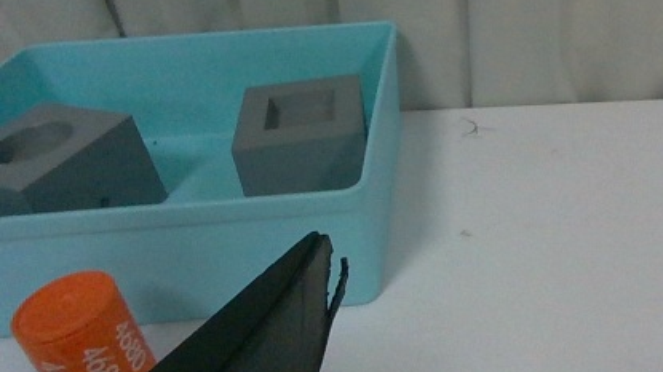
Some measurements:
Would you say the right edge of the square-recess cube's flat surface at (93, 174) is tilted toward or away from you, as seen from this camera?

Away from me

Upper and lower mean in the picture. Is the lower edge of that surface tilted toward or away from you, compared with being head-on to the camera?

Away from me

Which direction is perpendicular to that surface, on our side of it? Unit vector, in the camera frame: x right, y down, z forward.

x=0.84, y=0.18, z=-0.52

